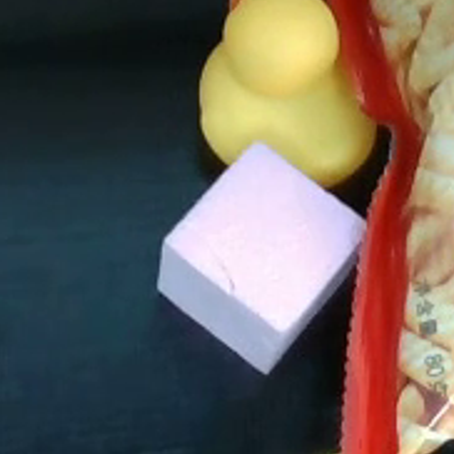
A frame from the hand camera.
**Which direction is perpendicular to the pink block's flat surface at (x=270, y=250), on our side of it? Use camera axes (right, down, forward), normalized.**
x=0.04, y=-0.39, z=-0.92

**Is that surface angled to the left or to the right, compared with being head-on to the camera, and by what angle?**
4° right.

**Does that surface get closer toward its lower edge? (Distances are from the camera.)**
Yep.

